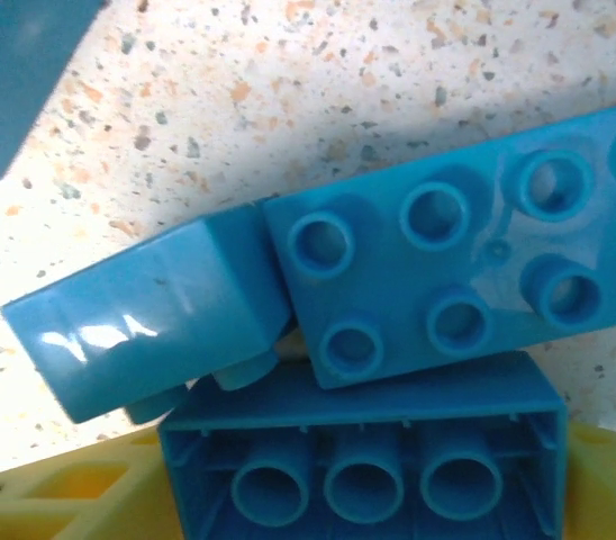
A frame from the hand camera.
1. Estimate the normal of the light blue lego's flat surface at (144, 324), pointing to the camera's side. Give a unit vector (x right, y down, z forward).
x=-0.16, y=0.24, z=-0.96
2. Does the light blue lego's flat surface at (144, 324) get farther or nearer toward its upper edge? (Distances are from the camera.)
nearer
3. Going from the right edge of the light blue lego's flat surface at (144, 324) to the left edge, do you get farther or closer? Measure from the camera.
farther
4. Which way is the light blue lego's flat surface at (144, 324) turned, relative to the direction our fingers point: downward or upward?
up
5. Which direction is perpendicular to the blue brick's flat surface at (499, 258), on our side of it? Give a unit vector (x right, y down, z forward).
x=-0.18, y=0.23, z=-0.96
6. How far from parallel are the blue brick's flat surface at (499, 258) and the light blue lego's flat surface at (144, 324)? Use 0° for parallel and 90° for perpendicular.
1°
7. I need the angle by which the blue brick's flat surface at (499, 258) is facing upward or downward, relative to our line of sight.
12° down
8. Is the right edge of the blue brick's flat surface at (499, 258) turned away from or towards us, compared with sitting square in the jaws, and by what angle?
3° towards
